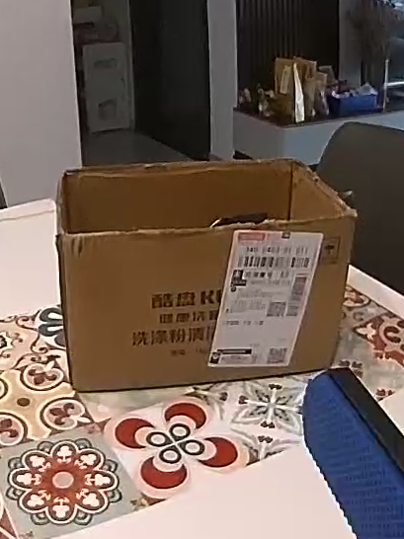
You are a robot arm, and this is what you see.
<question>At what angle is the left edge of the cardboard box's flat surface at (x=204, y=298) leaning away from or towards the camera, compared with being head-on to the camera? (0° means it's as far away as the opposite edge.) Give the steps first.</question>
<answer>Normal (right, down, forward): (0.19, 0.48, -0.85)
Result: towards the camera by 13 deg</answer>
